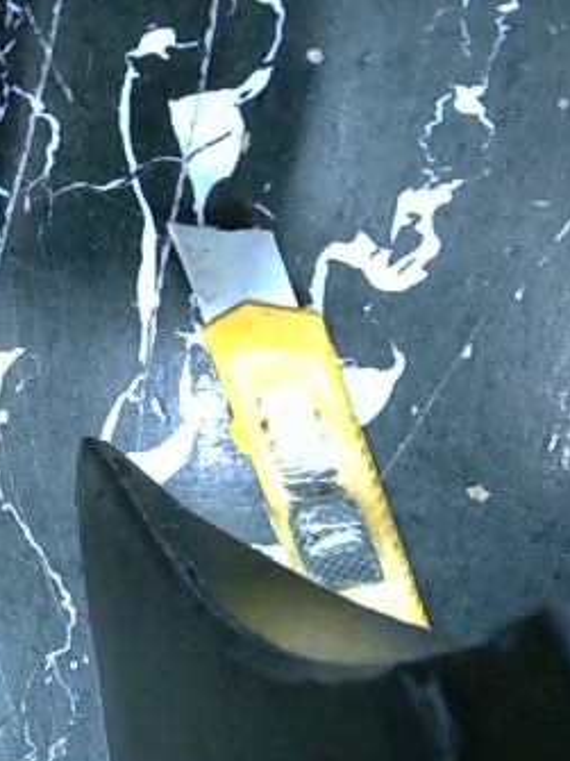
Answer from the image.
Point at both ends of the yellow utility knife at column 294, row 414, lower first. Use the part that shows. column 383, row 638 and column 212, row 208
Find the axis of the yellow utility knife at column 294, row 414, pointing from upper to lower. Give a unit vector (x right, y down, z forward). x=0.32, y=0.86, z=0.40
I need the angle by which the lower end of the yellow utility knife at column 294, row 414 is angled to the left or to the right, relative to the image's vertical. To the right by 22 degrees.
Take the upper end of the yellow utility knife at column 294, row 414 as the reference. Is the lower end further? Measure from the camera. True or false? True.
